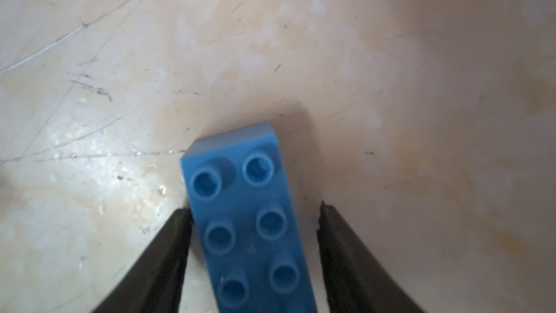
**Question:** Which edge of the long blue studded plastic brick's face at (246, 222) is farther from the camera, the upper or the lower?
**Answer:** Lower

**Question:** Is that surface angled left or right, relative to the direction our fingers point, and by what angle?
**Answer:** Right by 2°

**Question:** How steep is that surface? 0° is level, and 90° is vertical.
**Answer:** 3°

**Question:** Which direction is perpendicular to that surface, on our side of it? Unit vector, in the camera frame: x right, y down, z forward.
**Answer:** (0.13, 0.24, -0.96)

